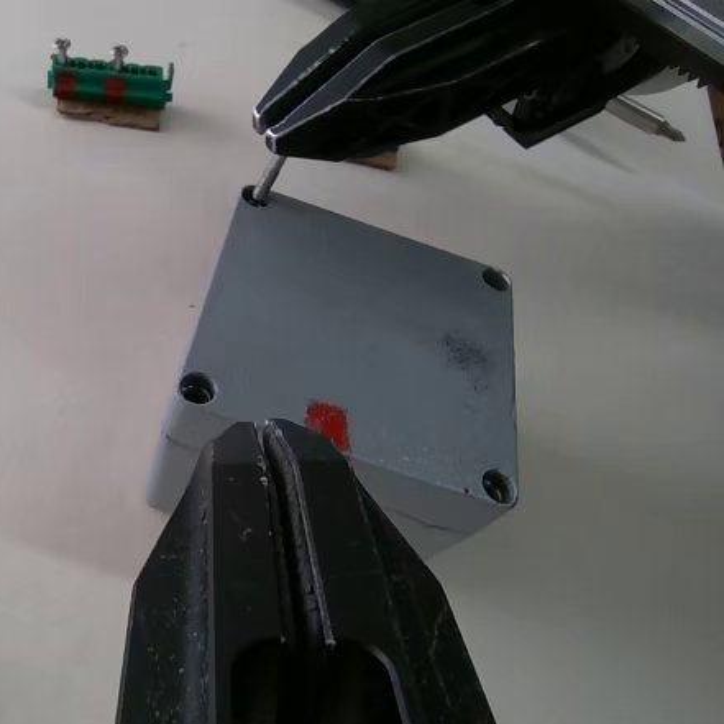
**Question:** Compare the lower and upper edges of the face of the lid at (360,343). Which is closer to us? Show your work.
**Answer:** Normal (right, down, forward): [0.39, -0.53, -0.76]
Result: Lower.

